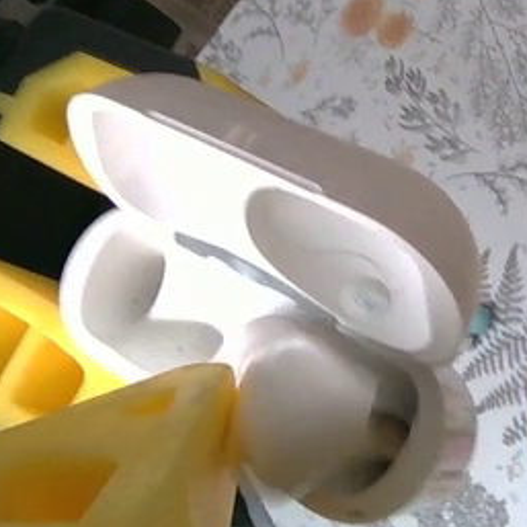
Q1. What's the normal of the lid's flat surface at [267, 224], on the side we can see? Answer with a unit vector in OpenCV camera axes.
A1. [-0.64, 0.61, -0.47]

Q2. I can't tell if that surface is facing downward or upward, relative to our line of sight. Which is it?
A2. down

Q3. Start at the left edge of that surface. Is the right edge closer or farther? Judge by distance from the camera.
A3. closer

